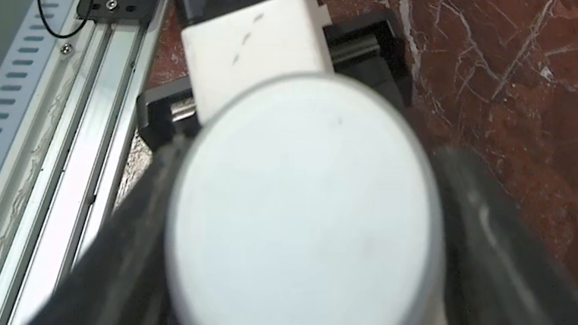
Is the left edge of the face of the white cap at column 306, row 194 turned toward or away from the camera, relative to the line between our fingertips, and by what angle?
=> 2 deg toward the camera
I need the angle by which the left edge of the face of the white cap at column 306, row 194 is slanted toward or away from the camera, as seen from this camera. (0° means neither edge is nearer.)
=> 1 deg toward the camera
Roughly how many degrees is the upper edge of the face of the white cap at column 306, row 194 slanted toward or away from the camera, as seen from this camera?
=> 11 deg away from the camera
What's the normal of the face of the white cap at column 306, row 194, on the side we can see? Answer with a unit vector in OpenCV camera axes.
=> x=-0.01, y=-0.24, z=-0.97
